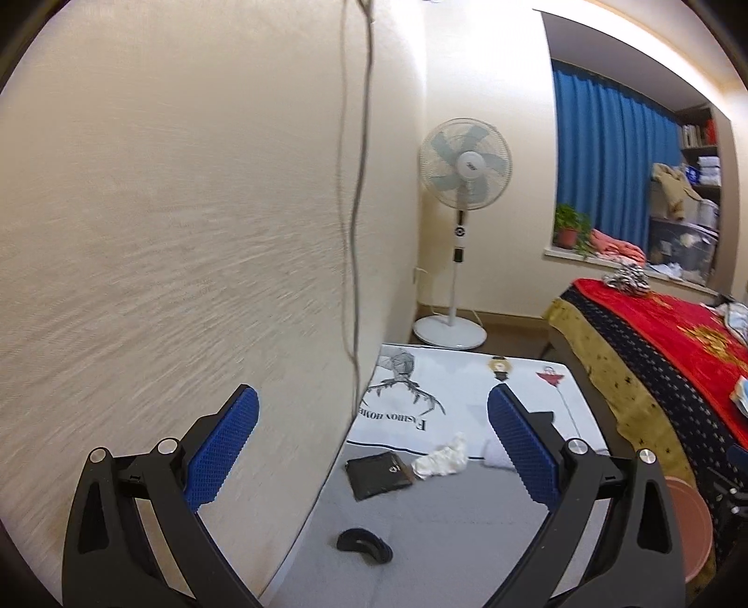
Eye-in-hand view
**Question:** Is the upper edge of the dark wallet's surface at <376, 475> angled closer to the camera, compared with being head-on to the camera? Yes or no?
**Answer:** No.

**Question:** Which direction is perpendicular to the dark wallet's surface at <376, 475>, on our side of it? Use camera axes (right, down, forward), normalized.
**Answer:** (0.00, -0.90, -0.43)

